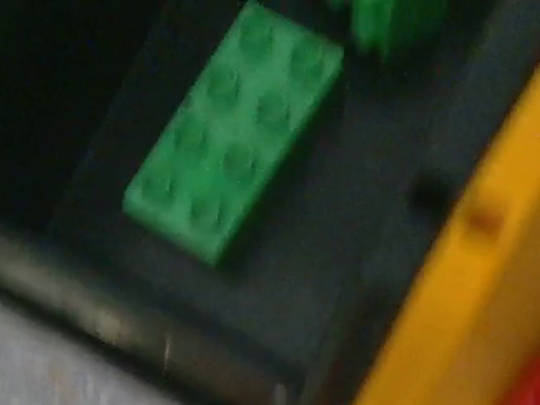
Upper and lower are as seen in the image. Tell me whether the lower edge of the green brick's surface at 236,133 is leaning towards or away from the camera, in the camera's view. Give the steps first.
Normal (right, down, forward): x=-0.11, y=-0.34, z=-0.93
Result: Towards the camera.
